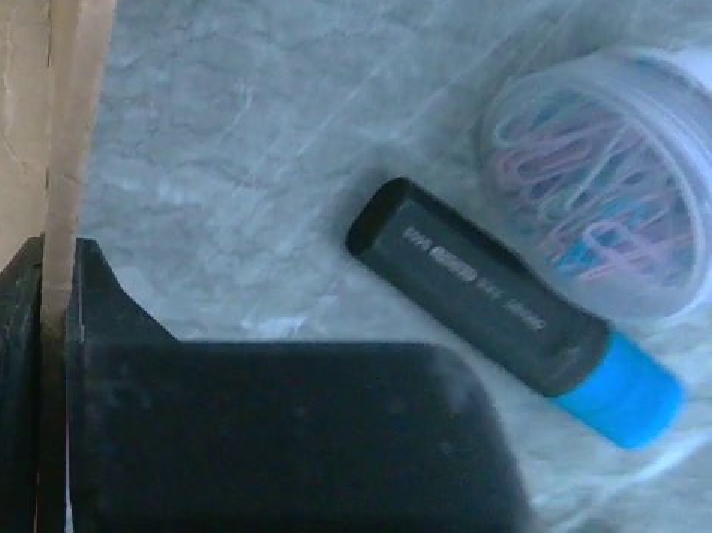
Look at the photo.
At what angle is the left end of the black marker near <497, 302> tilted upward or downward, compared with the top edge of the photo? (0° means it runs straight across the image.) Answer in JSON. {"direction": "up", "degrees": 39}
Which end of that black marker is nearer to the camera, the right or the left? Left
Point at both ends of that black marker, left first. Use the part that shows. <370, 199> and <660, 433>
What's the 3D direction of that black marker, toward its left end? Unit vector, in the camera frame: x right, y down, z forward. (-0.66, -0.54, -0.51)
